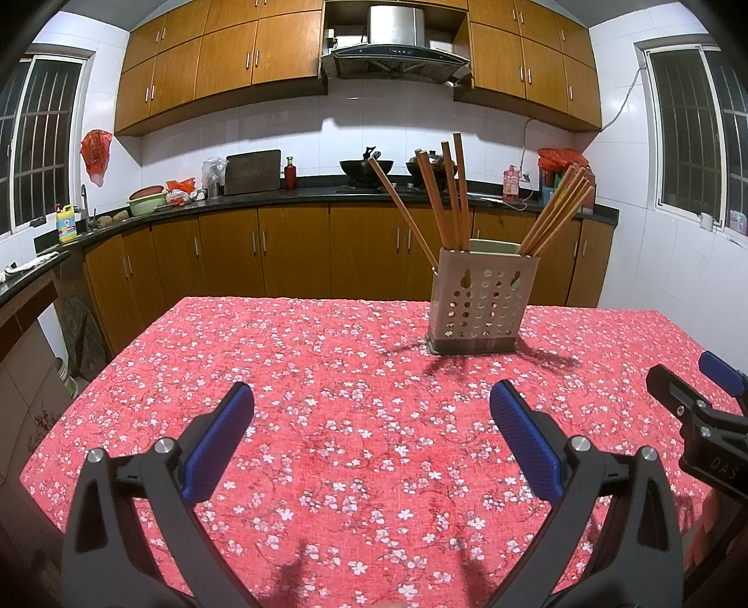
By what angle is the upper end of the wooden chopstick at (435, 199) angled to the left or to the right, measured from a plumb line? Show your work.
Ends: upper (419, 149); lower (449, 249)
Axis, lower to upper (right, down, forward): (-0.36, -0.58, -0.73)
Up: (0.02, -0.91, -0.42)
Result: 19 deg left

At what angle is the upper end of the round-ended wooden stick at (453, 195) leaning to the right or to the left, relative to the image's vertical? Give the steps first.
Ends: upper (443, 140); lower (460, 250)
Result: 9 deg left

